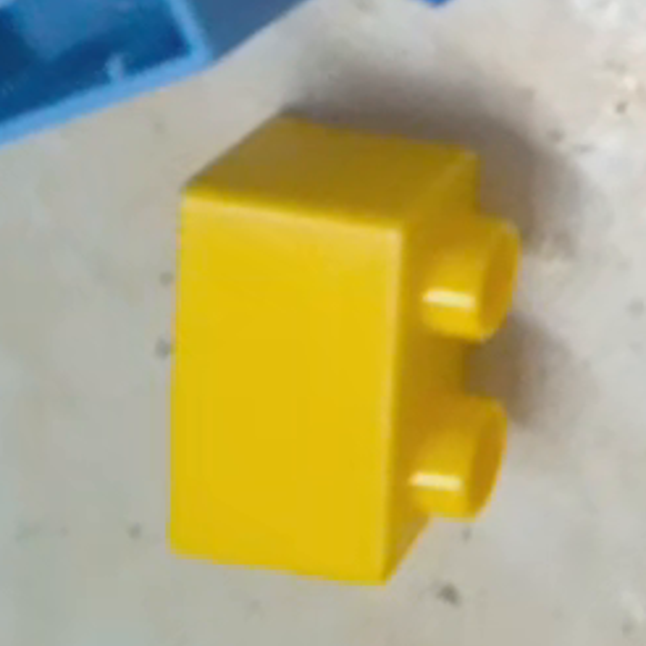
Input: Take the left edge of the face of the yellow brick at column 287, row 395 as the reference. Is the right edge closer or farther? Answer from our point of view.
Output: Closer.
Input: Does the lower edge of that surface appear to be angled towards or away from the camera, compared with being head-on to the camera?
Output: Away.
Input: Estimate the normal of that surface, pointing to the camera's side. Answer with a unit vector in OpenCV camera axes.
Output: [-0.44, 0.44, -0.78]
